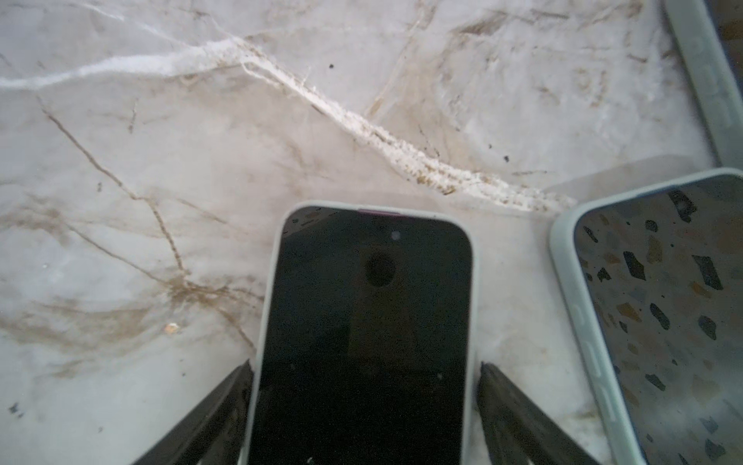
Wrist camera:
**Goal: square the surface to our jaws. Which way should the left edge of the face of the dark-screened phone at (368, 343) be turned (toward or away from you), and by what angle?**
turn it 1 deg toward me

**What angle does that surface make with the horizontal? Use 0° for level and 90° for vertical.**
1 deg

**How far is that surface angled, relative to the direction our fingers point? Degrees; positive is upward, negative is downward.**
34

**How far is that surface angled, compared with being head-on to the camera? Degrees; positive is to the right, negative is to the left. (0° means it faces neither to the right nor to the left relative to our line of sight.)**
0

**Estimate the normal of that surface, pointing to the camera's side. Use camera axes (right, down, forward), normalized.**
(0.01, -0.12, -0.99)

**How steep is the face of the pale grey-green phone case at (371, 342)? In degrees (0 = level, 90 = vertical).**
1 deg

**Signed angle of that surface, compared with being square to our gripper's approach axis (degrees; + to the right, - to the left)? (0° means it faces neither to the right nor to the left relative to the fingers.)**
-1

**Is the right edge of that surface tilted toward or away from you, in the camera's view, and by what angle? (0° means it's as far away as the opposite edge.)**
1 deg away from me

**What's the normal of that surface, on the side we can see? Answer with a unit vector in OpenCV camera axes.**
(0.01, -0.12, -0.99)

